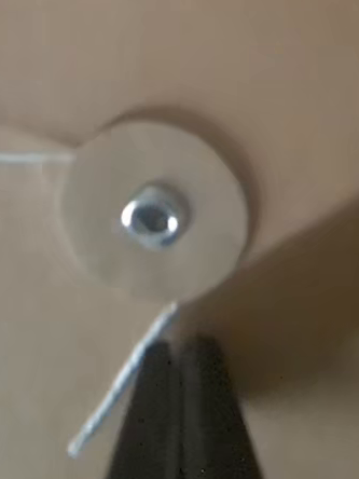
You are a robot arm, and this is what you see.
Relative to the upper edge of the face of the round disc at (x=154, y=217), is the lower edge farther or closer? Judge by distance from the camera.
Farther

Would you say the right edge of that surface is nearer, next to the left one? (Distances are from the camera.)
Yes

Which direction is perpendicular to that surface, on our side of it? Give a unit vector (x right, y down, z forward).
[-0.12, 0.59, -0.80]

